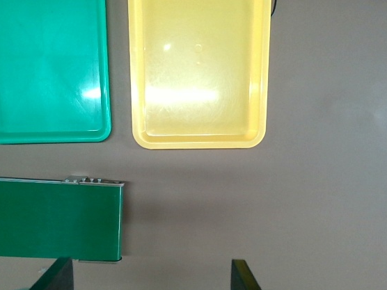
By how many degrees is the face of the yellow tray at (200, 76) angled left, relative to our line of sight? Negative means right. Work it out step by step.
Normal (right, down, forward): [0.11, 0.08, -0.99]
Result: -8
